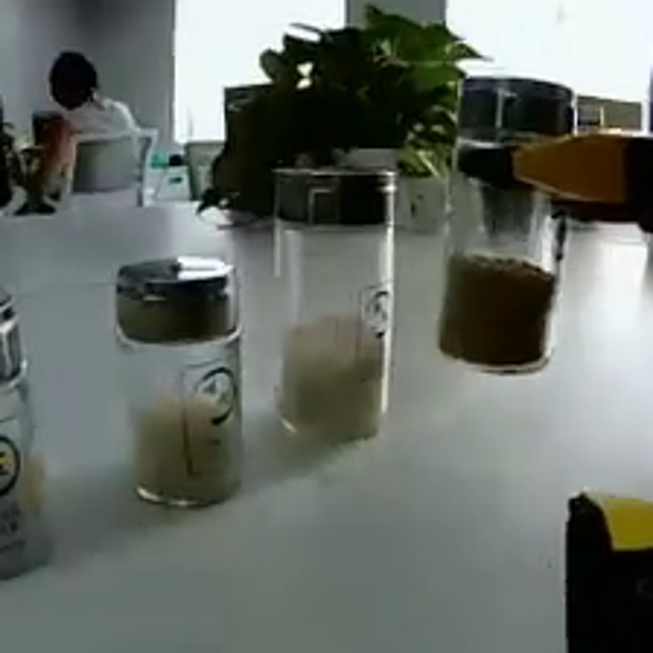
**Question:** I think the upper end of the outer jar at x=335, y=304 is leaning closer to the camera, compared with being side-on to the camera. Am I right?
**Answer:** yes

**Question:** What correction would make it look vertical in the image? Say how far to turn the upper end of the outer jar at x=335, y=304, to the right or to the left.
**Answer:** turn it right by 1°

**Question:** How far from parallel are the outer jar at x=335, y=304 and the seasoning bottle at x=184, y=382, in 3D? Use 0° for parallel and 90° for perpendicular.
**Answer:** 3°

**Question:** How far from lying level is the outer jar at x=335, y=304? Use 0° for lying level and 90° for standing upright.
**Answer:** 87°

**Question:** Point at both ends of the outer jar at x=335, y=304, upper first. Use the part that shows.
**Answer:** x=331, y=169 and x=337, y=438

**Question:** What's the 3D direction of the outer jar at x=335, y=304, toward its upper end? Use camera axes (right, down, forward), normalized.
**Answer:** (-0.03, -0.96, -0.26)

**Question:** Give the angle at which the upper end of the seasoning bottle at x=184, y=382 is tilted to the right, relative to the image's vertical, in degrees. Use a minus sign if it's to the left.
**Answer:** -2

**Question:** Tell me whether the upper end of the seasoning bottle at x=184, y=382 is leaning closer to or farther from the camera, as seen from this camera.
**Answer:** closer

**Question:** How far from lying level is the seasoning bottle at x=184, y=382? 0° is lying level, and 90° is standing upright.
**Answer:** 87°

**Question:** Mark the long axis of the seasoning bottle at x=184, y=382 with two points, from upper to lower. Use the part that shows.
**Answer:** x=180, y=258 and x=189, y=506

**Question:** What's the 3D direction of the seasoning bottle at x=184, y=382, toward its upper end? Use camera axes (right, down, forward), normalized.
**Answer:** (0.01, -0.97, -0.23)

